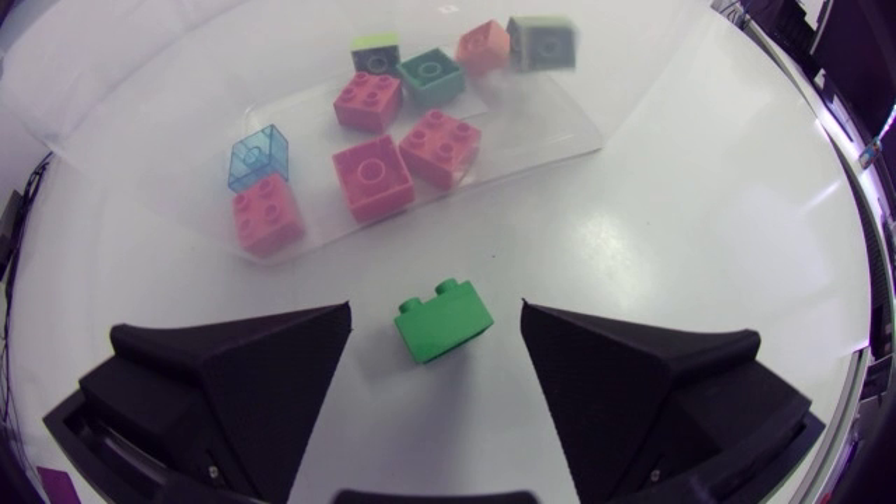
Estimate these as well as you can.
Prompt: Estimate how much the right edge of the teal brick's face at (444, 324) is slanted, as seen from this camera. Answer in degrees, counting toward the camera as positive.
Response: -1

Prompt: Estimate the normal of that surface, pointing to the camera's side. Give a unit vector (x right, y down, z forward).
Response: x=0.03, y=-0.35, z=-0.94

